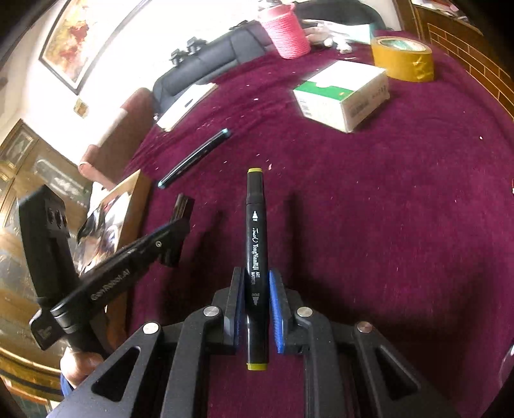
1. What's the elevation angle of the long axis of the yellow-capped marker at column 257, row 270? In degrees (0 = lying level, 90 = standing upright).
2 degrees
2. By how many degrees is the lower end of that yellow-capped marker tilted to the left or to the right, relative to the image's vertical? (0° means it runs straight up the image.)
right by 1 degree
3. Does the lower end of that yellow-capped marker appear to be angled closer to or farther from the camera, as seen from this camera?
closer
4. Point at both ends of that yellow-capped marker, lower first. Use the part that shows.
column 258, row 370 and column 255, row 167
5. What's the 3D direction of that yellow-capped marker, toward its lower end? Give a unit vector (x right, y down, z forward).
[0.02, 0.87, -0.49]
